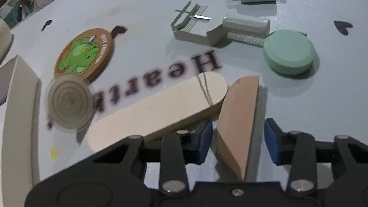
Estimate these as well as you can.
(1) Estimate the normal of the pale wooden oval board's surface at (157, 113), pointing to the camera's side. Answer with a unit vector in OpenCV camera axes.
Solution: x=-0.26, y=-0.49, z=-0.83
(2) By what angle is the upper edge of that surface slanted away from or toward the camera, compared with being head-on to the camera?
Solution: Away by 29 degrees.
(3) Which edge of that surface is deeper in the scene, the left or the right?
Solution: Left.
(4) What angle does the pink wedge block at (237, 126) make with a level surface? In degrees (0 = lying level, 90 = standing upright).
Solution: 0 degrees.
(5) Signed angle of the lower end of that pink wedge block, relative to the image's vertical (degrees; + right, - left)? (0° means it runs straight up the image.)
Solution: -7
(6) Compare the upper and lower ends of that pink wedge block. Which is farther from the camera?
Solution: Upper.
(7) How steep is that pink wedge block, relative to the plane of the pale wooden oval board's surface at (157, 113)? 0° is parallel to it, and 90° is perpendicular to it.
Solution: 1 degree.
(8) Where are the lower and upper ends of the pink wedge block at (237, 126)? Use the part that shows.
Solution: (230, 178) and (244, 74)
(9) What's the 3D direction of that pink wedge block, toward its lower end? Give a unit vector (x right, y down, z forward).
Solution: x=-0.24, y=0.88, z=-0.41
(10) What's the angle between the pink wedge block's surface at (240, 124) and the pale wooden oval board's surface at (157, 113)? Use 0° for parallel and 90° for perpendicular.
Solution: 0 degrees.
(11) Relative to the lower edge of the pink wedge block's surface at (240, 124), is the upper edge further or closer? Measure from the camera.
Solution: Further.
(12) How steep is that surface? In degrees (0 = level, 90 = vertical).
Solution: 1 degree.
